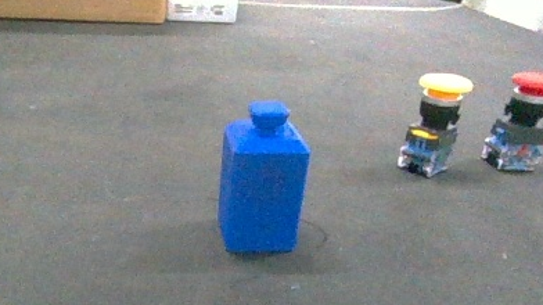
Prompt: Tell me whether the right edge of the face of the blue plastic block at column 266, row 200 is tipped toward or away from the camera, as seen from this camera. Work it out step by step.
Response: Normal (right, down, forward): [0.20, 0.37, -0.91]
Result: Away.

